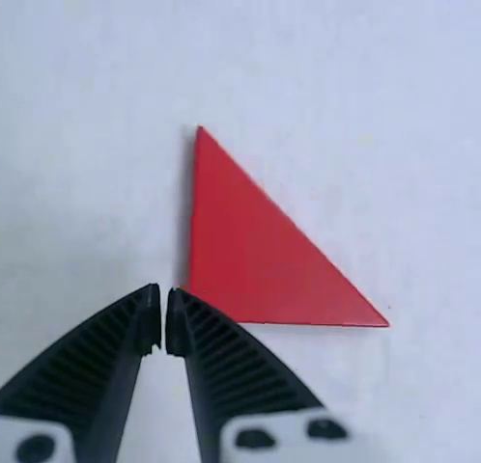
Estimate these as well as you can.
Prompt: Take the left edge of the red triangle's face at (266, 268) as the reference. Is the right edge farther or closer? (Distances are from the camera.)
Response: farther

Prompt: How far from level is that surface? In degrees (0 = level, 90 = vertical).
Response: 2°

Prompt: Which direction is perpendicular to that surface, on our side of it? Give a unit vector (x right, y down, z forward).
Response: [0.12, -0.09, -0.99]

